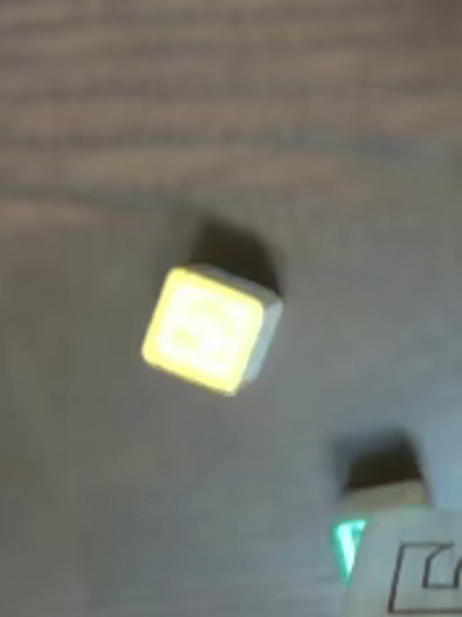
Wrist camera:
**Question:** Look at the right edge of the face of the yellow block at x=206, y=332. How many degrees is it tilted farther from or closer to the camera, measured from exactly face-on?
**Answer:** closer by 17 deg

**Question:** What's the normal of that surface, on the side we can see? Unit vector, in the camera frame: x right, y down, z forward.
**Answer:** [-0.26, 0.08, -0.96]

